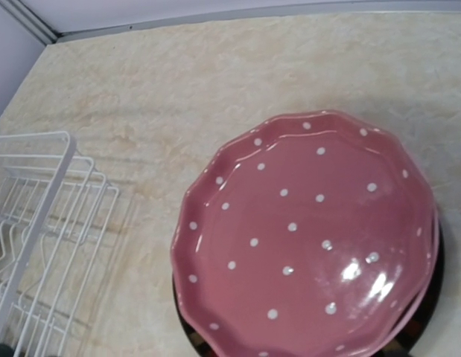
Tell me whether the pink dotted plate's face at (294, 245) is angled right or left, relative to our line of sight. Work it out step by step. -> Normal (right, down, forward): (-0.49, -0.43, -0.76)
Result: left
